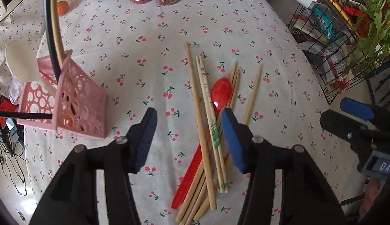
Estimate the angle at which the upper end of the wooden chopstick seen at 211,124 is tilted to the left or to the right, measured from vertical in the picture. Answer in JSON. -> {"direction": "left", "degrees": 10}
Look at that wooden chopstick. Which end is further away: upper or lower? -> The upper end.
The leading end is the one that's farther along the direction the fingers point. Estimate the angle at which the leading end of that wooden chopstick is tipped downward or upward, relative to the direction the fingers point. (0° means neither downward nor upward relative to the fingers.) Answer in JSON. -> {"direction": "up", "degrees": 44}
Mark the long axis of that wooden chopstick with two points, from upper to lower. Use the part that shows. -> 198,55 and 222,191
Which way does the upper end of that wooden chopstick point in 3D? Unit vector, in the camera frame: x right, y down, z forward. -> (-0.14, -0.95, 0.26)
